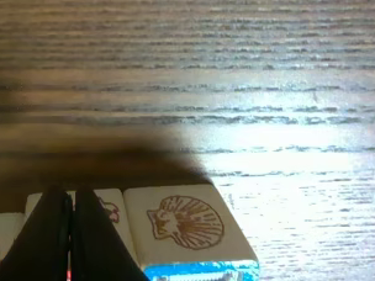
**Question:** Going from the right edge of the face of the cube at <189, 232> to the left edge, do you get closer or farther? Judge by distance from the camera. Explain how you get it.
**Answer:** Normal (right, down, forward): [0.12, -0.79, -0.60]
Result: closer

